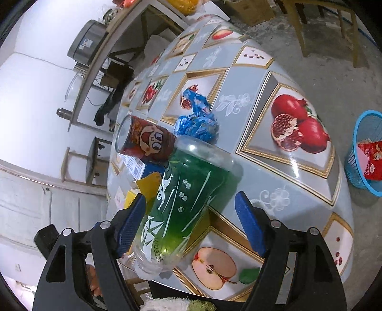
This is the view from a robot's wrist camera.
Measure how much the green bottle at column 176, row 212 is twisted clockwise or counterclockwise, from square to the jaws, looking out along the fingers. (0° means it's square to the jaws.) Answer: 27° clockwise.
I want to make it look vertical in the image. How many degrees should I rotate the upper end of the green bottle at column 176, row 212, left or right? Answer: Turn it 29° left.
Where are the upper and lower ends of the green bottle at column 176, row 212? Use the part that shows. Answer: column 212, row 144 and column 138, row 276
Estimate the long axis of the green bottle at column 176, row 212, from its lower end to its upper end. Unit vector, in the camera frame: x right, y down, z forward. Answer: (0.46, -0.89, -0.07)
